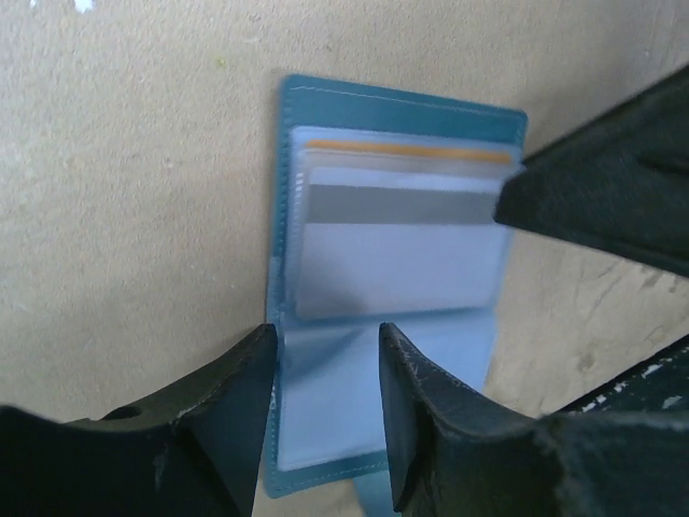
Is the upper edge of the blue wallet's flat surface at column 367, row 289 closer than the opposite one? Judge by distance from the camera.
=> Yes.
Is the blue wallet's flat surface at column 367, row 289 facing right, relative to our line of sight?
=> Yes.
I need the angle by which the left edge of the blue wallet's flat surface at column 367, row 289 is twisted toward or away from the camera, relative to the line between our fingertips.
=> Toward the camera by 20°.
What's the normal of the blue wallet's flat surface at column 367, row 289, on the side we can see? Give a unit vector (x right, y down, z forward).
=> (0.35, 0.26, -0.90)
